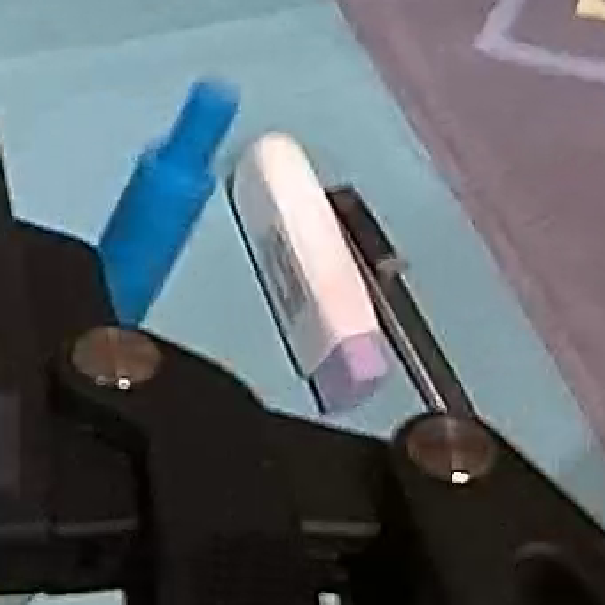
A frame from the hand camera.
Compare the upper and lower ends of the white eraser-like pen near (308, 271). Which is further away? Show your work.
Ends: upper (253, 140); lower (360, 402)
Axis, lower to upper (right, down, forward): (-0.36, -0.87, 0.35)
Result: Upper.
